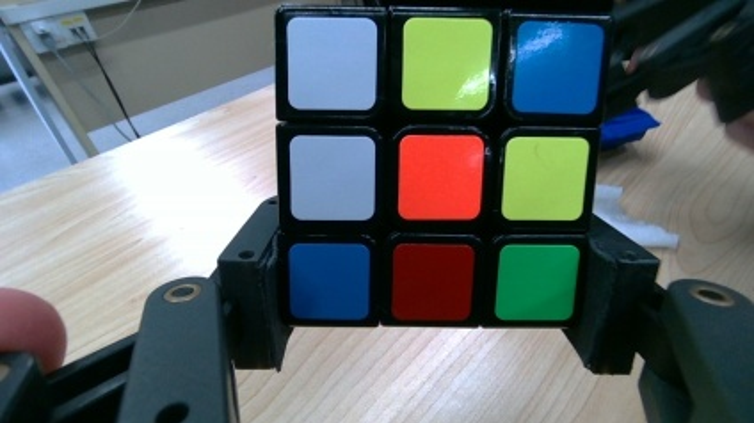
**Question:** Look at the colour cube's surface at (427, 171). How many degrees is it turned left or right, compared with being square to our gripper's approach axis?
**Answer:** 1 degree left

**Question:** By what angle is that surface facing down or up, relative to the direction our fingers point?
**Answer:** 8 degrees up

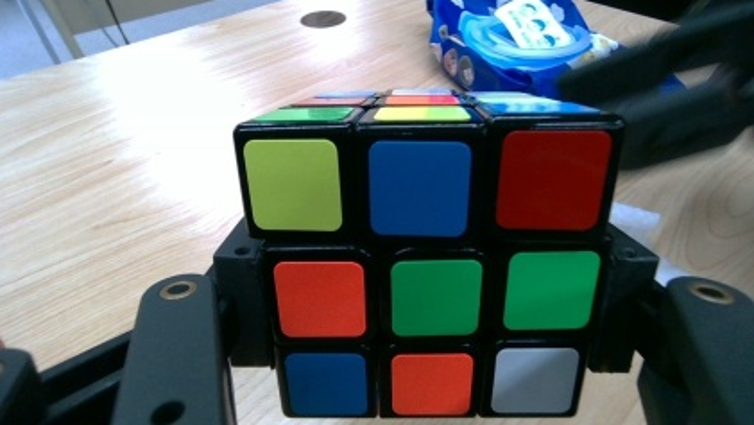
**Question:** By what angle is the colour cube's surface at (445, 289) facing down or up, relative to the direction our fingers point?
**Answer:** 2 degrees down

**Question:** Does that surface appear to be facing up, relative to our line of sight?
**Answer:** No

